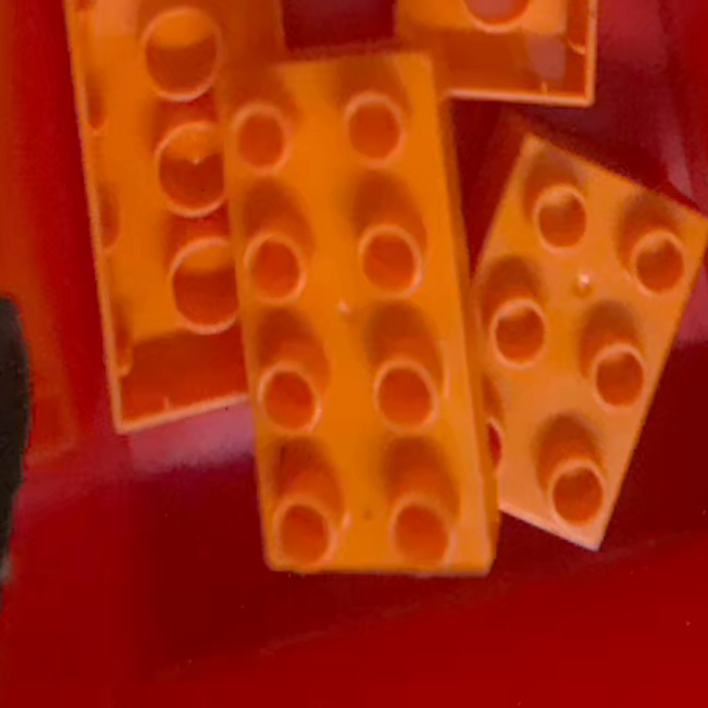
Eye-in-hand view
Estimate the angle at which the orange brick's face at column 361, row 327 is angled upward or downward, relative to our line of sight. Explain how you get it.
Normal (right, down, forward): x=-0.13, y=0.41, z=-0.90
Result: 23° down.
